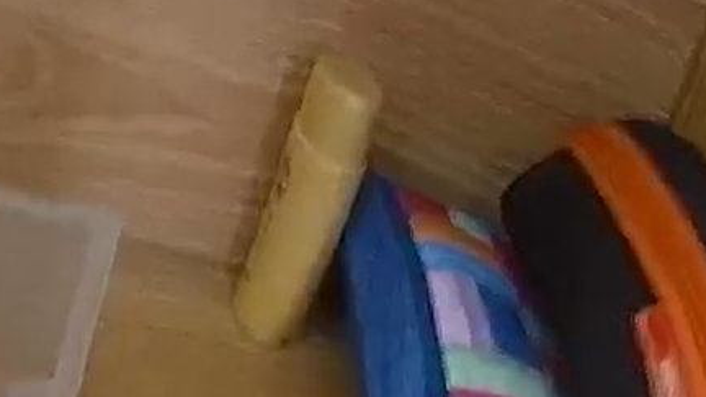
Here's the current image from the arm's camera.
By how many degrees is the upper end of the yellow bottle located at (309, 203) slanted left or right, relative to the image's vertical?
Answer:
19° right
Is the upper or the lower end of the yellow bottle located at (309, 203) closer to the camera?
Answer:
the upper end
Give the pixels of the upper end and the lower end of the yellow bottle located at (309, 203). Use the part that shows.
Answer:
(353, 60) and (258, 343)
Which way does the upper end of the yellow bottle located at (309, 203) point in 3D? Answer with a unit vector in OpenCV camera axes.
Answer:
x=0.35, y=-0.85, z=-0.39
